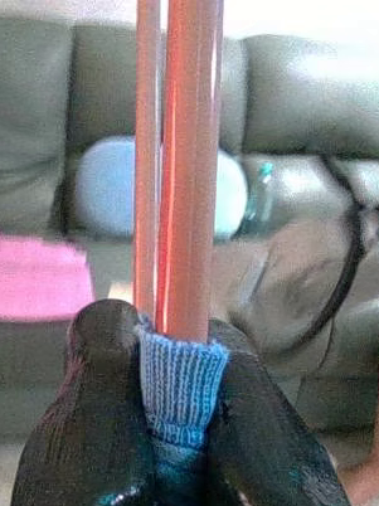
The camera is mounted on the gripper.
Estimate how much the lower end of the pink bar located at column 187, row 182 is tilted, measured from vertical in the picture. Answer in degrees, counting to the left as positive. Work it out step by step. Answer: Ends: lower column 177, row 340; upper column 199, row 0
Result: 4
